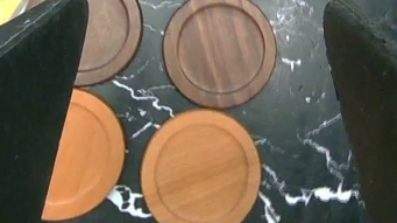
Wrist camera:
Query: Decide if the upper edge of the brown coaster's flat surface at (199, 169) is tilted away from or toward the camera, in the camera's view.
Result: toward
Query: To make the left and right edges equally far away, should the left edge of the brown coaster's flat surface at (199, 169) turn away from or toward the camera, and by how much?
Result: turn it away from the camera by 7 degrees
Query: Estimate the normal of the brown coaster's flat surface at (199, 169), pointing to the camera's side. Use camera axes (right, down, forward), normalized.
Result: [0.11, 0.15, -0.98]
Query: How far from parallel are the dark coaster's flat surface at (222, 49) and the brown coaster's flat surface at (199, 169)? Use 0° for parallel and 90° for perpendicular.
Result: 1 degree
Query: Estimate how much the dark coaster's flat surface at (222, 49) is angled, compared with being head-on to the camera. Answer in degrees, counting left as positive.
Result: -9
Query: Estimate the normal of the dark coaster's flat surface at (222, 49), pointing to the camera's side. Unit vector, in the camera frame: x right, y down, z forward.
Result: [0.10, 0.13, -0.99]
